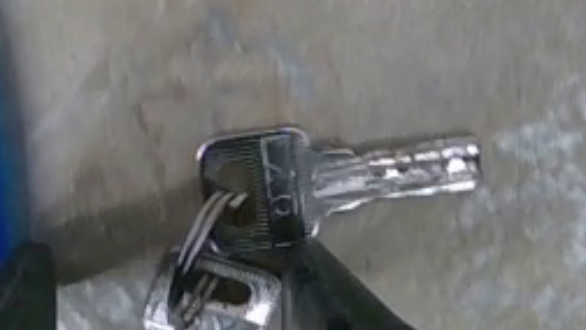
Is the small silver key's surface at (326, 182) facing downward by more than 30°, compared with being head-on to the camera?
Nope

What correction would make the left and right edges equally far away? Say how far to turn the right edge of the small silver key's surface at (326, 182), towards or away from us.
Turn it 11° towards us

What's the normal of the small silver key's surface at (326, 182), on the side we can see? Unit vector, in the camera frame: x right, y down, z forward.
[0.14, 0.32, -0.94]

